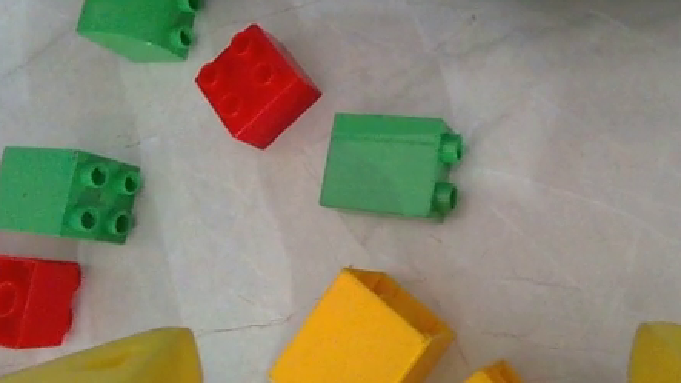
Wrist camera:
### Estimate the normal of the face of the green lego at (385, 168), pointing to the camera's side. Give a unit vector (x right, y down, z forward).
x=-0.42, y=-0.15, z=-0.89

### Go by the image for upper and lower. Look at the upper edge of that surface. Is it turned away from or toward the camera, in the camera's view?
away

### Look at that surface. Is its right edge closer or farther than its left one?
closer

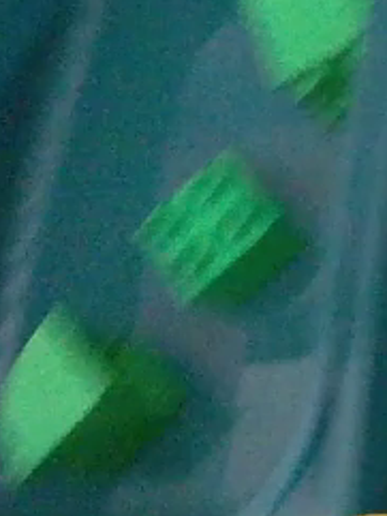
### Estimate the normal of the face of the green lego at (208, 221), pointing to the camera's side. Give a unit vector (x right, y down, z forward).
x=-0.50, y=-0.26, z=-0.83

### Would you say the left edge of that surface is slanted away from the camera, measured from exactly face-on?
yes

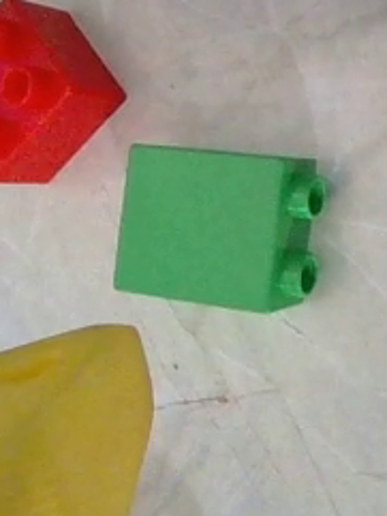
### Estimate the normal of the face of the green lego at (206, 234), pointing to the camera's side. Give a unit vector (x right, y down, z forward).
x=-0.56, y=0.08, z=-0.83

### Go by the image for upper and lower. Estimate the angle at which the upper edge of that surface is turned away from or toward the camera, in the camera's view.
toward by 4°

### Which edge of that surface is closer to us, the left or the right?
right

